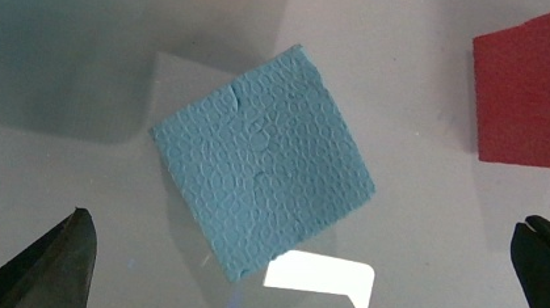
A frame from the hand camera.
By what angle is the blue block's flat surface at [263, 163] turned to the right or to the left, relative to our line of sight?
To the right by 10 degrees
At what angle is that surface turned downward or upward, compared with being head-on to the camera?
Downward by 2 degrees
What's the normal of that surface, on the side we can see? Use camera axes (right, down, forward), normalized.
(0.19, 0.01, -0.98)
